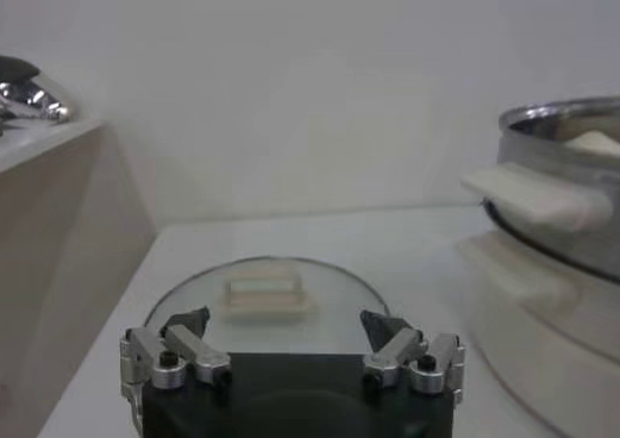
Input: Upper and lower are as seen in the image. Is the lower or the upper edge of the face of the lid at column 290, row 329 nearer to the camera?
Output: Lower
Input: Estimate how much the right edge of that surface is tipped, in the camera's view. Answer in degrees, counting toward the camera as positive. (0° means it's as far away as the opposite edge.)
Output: 3
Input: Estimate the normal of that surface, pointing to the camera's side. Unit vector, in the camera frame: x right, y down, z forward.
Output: (-0.02, -0.90, -0.44)
